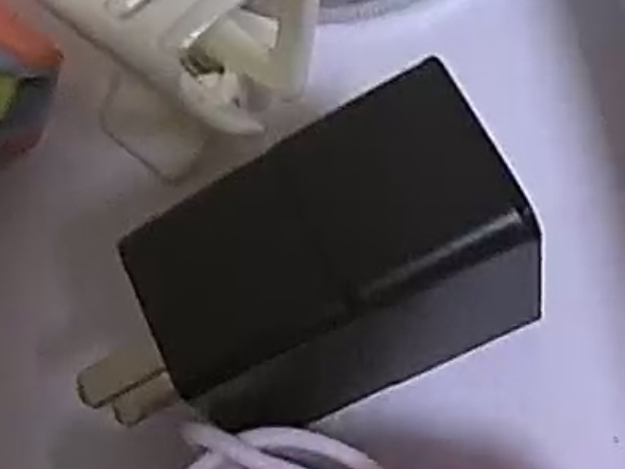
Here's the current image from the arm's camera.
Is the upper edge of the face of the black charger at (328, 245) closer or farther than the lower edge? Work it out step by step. Normal (right, down, forward): x=-0.24, y=-0.37, z=-0.90
Result: farther
